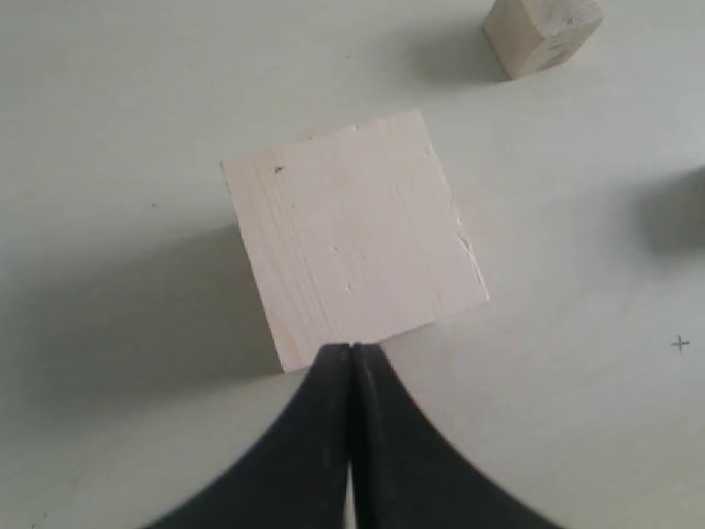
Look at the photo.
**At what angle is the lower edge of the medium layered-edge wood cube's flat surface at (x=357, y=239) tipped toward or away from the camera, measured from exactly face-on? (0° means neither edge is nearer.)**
15 deg toward.

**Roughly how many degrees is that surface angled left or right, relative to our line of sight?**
7 deg right.

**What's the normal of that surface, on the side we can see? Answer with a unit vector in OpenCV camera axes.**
[0.11, -0.21, -0.97]

